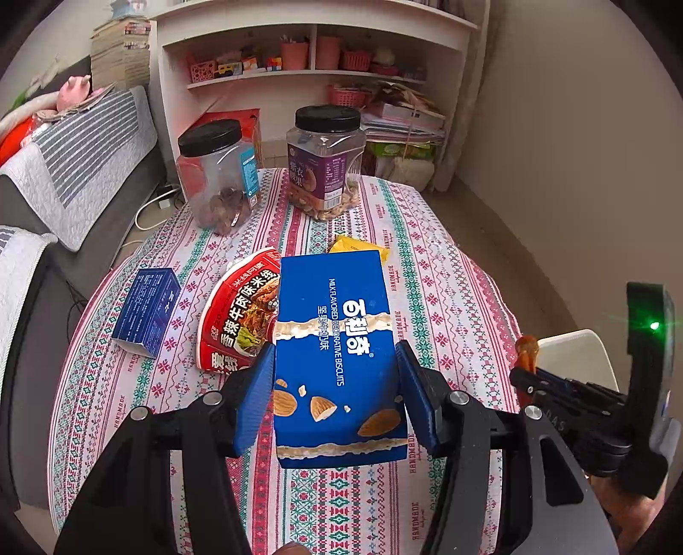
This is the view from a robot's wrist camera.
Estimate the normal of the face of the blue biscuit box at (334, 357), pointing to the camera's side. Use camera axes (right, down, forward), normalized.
x=0.00, y=-0.52, z=-0.85

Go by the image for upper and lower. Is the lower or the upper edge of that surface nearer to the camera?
The lower edge

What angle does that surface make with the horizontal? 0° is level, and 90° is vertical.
10°

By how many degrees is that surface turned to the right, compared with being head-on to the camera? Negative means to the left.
-2

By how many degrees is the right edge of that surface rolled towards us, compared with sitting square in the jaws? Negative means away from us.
2

